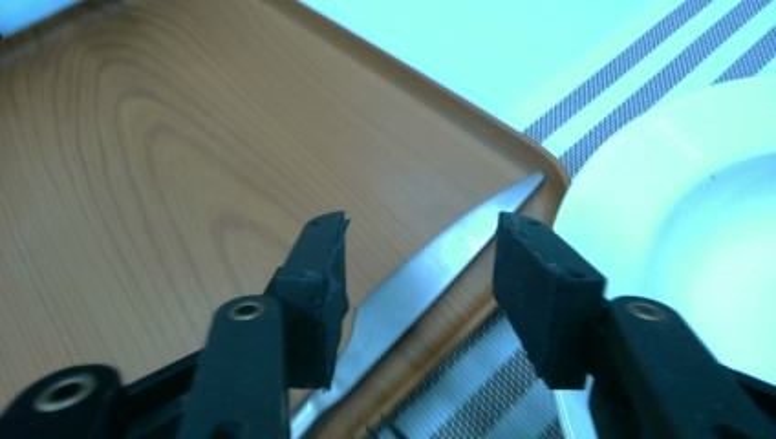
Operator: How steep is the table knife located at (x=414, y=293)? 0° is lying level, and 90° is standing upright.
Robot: 1 degree
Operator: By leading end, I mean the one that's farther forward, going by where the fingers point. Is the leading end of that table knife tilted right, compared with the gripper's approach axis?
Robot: Yes
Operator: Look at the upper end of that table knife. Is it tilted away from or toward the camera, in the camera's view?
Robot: Away
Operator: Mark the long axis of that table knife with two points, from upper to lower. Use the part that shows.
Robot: (x=530, y=164) and (x=288, y=431)
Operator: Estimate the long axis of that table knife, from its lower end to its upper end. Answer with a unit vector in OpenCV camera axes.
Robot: x=0.67, y=-0.66, z=0.32
